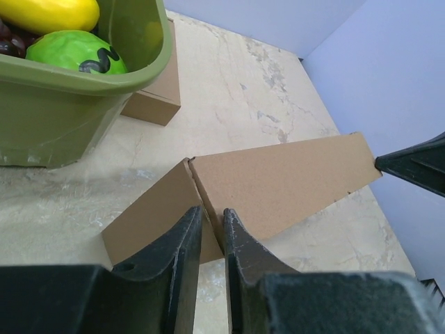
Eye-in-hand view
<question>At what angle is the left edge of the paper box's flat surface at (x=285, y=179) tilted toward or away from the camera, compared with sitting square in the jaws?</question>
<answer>34° toward the camera</answer>
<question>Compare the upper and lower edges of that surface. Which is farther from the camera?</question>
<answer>the upper edge</answer>
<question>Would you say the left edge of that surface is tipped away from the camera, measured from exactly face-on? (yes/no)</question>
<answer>no</answer>
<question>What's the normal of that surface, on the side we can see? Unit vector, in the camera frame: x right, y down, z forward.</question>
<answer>(0.56, -0.42, -0.71)</answer>
